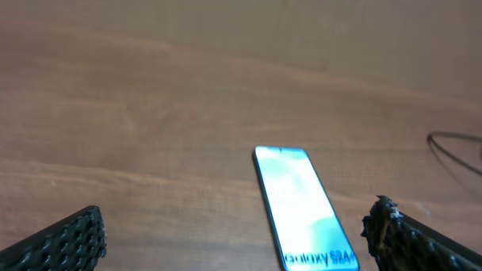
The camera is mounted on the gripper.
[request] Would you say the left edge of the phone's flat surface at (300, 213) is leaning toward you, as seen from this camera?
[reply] Yes.
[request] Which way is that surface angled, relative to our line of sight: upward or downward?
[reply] Upward.
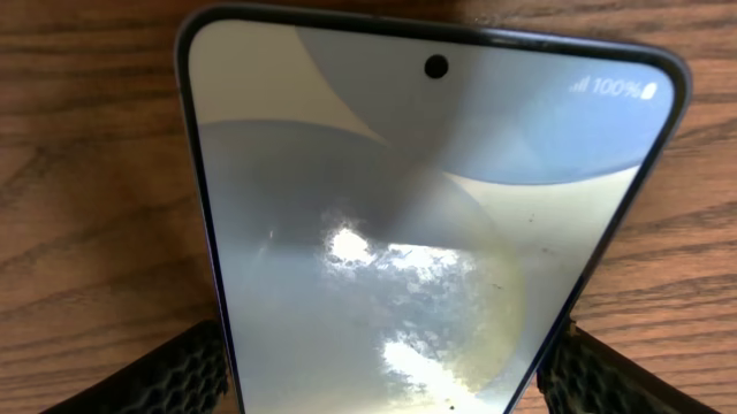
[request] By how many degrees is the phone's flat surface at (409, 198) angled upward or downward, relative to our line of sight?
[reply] Downward by 30 degrees.
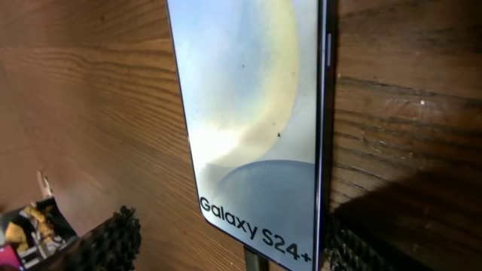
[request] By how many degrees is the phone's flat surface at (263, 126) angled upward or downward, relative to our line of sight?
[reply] Downward by 17 degrees.
